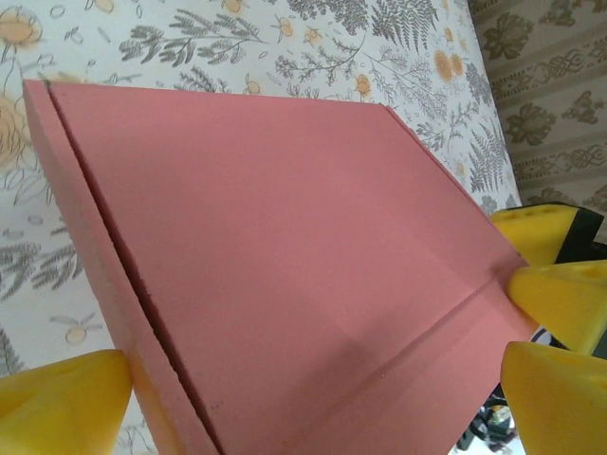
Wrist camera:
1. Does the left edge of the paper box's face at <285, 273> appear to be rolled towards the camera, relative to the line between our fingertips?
Yes.
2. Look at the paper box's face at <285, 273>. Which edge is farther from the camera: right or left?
Right.
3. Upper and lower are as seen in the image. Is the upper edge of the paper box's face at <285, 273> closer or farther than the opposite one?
Farther.
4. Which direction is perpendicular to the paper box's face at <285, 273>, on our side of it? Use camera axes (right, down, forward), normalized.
[0.48, -0.58, -0.66]
